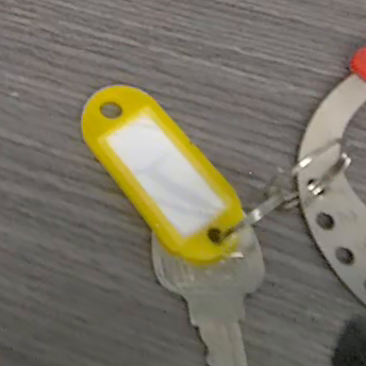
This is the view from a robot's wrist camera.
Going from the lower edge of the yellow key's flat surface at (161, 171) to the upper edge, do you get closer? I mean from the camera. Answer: no
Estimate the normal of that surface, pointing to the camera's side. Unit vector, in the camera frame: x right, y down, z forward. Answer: (0.13, -0.50, -0.85)
